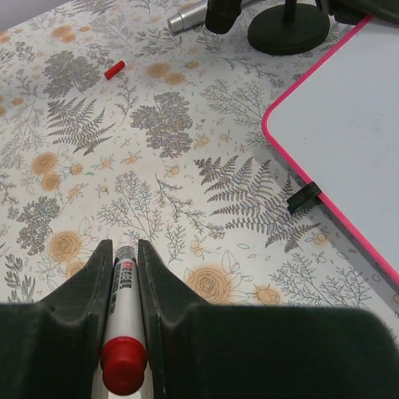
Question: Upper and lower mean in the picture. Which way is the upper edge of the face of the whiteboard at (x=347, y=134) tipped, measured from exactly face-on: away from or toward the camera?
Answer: Away

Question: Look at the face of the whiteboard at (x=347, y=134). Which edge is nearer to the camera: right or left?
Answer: The right edge

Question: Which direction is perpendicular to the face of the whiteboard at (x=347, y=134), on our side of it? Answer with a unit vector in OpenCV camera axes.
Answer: [-0.59, -0.21, -0.78]

